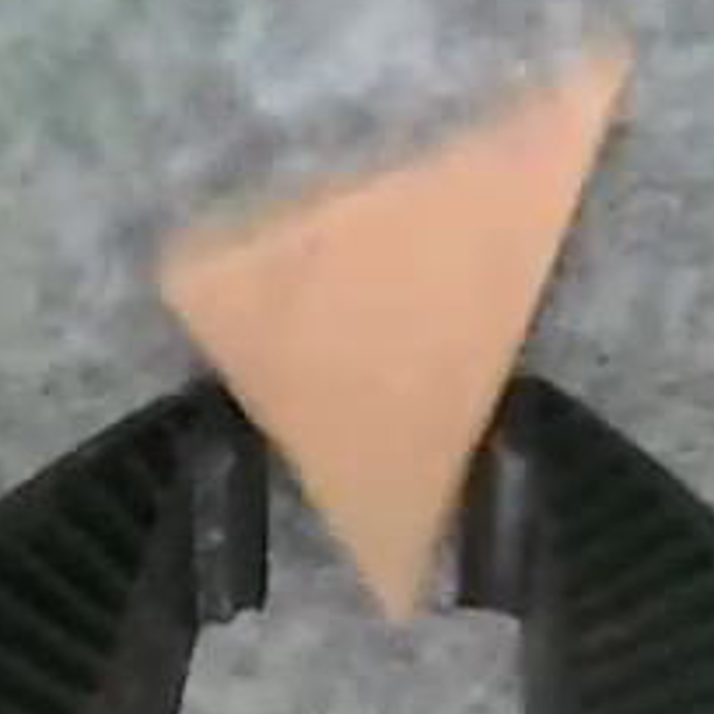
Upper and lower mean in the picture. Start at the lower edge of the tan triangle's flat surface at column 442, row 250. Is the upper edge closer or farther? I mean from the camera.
Closer.
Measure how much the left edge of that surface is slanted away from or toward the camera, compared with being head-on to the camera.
7 degrees toward the camera.
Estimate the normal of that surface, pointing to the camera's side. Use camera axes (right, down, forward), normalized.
(0.07, 0.21, -0.98)
